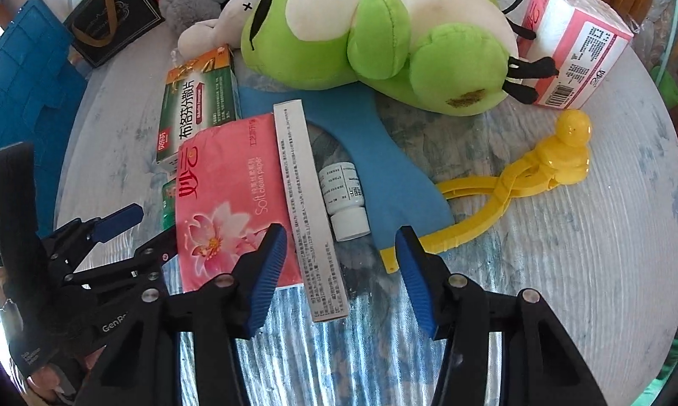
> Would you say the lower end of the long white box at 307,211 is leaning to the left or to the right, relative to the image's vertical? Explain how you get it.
Ends: lower 331,320; upper 287,101
Result: right
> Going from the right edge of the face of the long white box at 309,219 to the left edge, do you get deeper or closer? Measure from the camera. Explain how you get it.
Normal (right, down, forward): x=-0.10, y=-0.26, z=-0.96
Result: deeper
